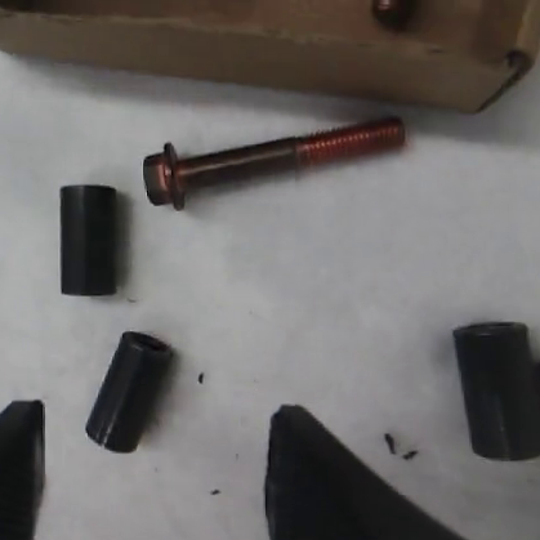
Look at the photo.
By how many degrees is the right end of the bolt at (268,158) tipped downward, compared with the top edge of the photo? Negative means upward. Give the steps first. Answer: Ends: right (404,131); left (145,183)
Result: -11
